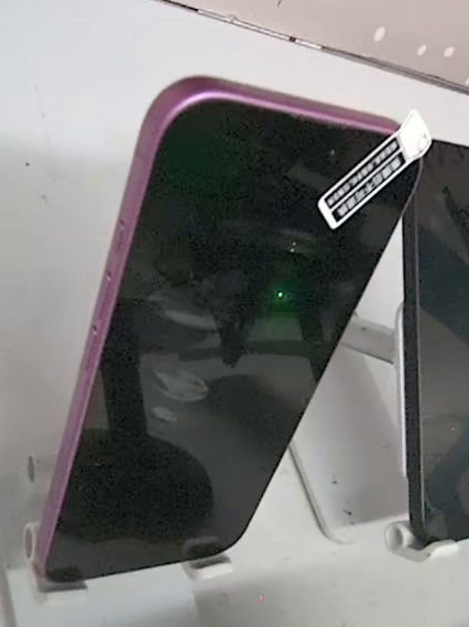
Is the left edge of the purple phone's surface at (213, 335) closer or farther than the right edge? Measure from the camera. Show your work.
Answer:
Normal (right, down, forward): (0.41, 0.60, -0.68)
Result: Closer.
